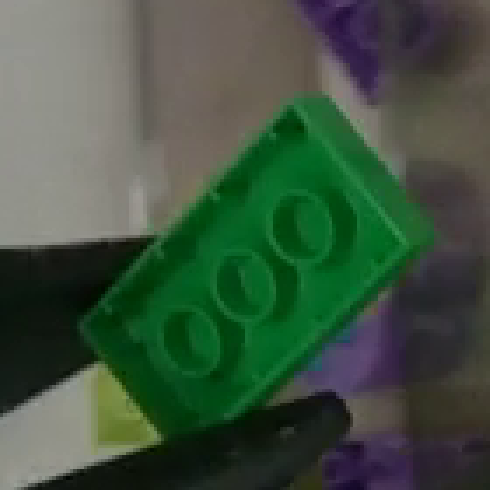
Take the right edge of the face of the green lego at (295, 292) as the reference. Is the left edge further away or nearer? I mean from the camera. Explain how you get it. Normal (right, down, forward): [-0.62, 0.18, -0.76]
Result: Further away
